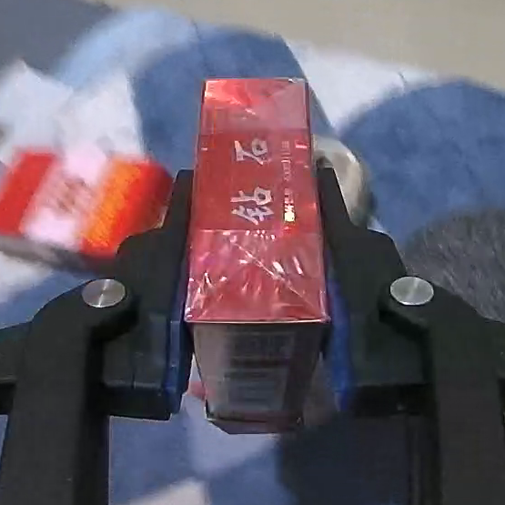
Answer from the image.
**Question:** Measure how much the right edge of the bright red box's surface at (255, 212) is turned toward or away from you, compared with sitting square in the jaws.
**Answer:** 2° toward

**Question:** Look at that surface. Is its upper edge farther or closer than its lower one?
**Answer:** farther

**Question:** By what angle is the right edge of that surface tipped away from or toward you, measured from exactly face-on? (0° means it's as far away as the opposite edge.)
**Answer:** 2° toward

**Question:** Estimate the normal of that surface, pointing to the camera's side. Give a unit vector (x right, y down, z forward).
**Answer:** x=-0.04, y=-0.49, z=-0.87

